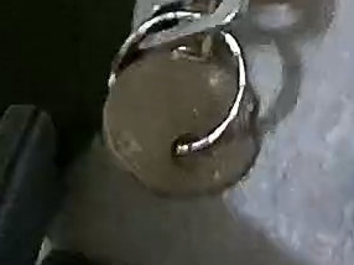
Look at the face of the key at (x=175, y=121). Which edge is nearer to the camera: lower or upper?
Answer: lower
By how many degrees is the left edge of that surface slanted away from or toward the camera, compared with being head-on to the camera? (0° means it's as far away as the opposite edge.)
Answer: away by 4 degrees
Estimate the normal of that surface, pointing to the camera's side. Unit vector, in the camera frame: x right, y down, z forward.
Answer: x=-0.06, y=-0.25, z=-0.97
